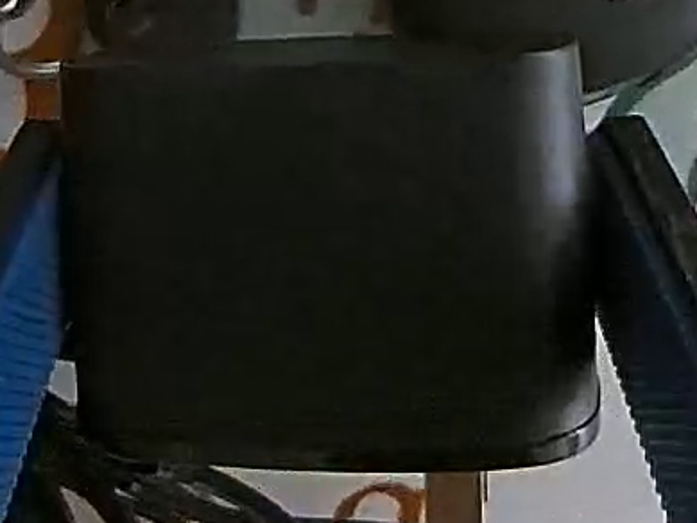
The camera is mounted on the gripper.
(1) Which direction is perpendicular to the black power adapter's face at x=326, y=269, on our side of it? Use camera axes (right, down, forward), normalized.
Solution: (-0.08, 0.09, -0.99)
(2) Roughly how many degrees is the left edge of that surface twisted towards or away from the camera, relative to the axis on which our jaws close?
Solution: 6° away.
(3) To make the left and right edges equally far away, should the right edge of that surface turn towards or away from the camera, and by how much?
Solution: Turn it 6° away from the camera.
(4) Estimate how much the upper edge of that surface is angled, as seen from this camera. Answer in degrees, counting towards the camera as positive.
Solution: 5
